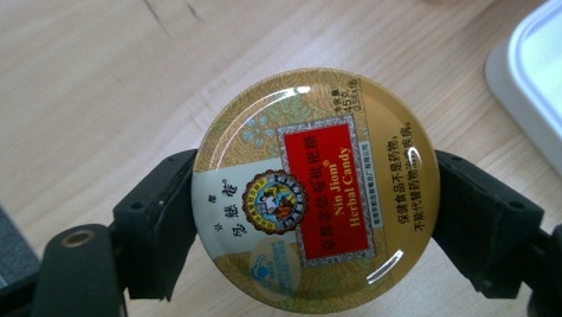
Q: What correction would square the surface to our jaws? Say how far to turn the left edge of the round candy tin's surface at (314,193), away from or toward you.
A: turn it toward me by 1°
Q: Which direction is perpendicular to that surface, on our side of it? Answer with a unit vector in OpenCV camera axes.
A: [-0.01, 0.07, -1.00]
